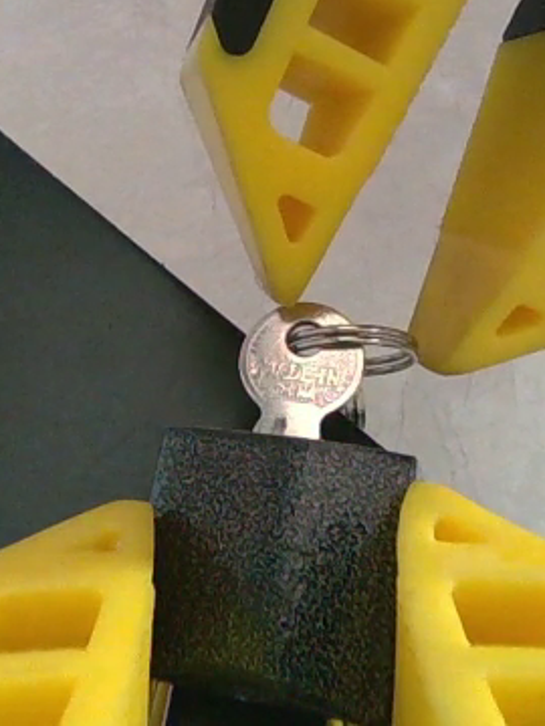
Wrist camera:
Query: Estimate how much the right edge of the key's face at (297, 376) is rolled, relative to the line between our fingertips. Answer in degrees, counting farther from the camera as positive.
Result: -5
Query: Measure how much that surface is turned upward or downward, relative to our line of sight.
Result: 19 degrees up
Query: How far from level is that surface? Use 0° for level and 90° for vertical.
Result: 9 degrees
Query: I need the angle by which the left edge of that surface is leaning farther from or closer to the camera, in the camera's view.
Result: 3 degrees farther
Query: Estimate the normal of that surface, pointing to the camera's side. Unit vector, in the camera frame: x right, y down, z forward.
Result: x=-0.08, y=-0.34, z=-0.94
